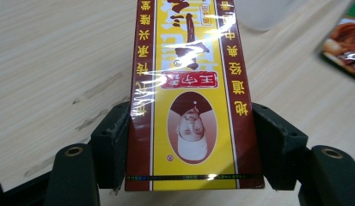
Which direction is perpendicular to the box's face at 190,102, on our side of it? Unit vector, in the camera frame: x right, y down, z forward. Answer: [0.04, -0.34, -0.94]
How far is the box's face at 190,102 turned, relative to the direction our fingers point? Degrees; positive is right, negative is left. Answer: 1
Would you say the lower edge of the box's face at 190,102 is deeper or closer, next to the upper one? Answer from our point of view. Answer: closer
